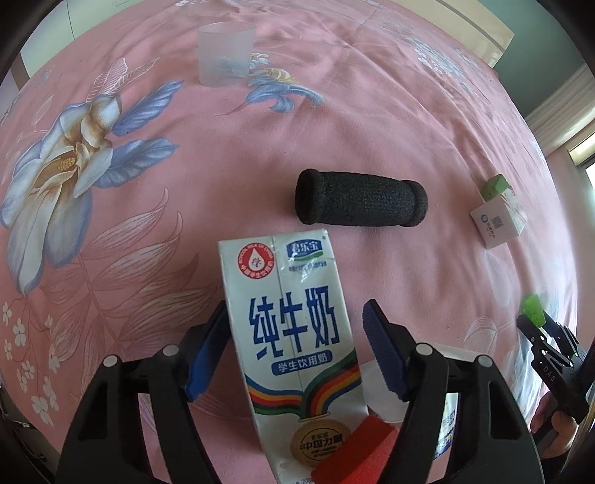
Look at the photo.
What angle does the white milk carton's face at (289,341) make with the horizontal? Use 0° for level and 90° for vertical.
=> 1°
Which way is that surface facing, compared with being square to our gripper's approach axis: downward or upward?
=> up
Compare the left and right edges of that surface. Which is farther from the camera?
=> right
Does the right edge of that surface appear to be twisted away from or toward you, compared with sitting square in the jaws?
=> away
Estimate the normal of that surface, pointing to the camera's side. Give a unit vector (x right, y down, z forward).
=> [0.19, -0.30, -0.93]
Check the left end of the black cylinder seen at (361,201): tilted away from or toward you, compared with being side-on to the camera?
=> toward
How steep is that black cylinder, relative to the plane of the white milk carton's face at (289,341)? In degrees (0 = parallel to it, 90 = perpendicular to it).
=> 2°
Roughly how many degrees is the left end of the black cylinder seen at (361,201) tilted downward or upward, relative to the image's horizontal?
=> up by 6°
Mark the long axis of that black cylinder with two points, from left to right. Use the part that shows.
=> (295,196) and (427,209)
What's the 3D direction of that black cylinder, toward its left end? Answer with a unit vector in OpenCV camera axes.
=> [-0.97, 0.00, -0.24]
